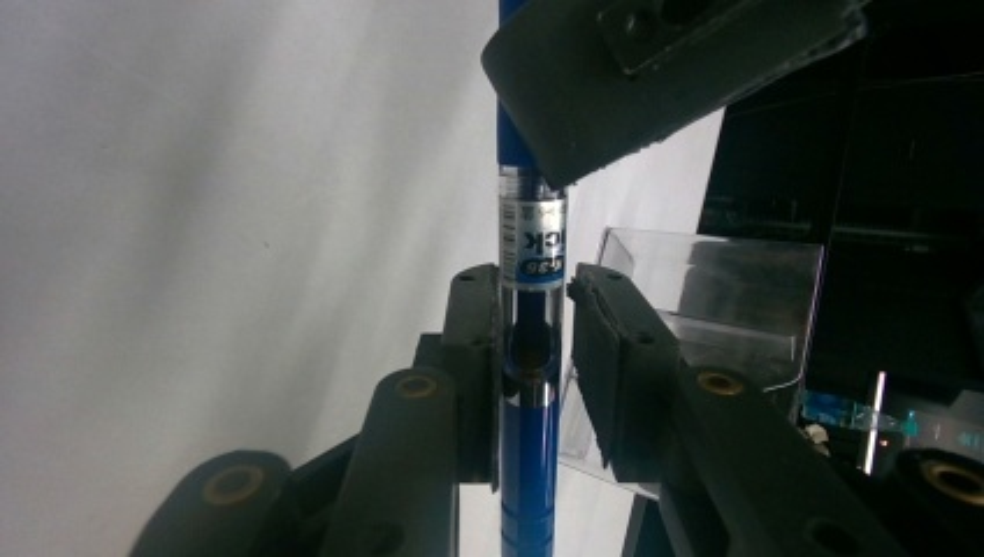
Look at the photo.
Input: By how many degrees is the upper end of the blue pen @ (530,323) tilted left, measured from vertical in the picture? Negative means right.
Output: 0
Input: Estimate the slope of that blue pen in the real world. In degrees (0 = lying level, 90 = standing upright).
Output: 0 degrees
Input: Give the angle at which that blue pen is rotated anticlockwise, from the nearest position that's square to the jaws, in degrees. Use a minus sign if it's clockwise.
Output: 2
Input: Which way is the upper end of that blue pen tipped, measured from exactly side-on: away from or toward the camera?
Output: Toward the camera
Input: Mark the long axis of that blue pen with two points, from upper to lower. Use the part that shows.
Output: (529,107) and (530,556)
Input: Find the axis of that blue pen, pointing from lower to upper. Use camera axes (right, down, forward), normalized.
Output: x=-0.03, y=-0.95, z=-0.30
